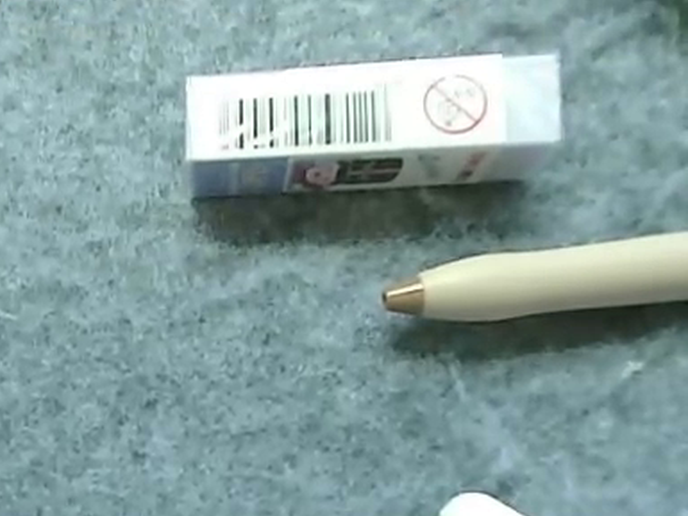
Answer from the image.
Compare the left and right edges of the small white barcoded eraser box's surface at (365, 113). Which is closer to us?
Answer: left
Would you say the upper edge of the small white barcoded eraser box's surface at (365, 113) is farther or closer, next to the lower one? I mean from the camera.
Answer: farther
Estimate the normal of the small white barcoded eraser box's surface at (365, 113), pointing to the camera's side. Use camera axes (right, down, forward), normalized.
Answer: (0.13, -0.29, -0.95)
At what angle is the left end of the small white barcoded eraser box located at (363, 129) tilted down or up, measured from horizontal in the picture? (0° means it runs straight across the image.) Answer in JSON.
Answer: {"direction": "down", "degrees": 3}
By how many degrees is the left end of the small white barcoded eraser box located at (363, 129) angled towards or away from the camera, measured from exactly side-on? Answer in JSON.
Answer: {"direction": "towards", "degrees": 10}
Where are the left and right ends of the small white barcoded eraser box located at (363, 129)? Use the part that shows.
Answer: (185, 137) and (563, 121)
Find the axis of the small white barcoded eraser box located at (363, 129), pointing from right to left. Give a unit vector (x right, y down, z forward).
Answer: (-0.99, 0.00, -0.15)
